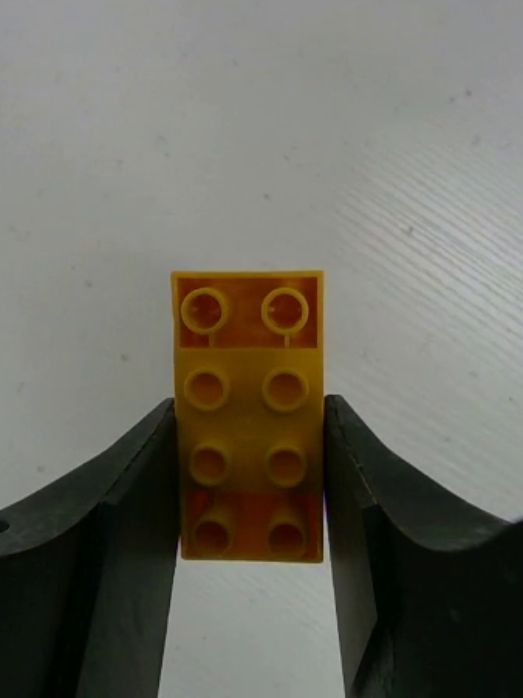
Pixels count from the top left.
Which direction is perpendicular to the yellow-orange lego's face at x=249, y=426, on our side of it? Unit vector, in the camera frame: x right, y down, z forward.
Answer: [-0.09, 0.12, -0.99]
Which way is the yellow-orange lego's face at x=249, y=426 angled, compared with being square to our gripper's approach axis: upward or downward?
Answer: Up.
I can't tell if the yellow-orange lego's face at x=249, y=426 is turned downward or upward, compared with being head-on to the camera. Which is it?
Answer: Down.
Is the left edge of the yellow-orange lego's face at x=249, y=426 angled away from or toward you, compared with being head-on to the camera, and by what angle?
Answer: Away by 6 degrees.
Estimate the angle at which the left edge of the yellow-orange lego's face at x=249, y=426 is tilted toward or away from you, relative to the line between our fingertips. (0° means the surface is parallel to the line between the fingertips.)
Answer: Away by 3 degrees.
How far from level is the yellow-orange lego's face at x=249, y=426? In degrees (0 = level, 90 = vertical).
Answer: 3 degrees.
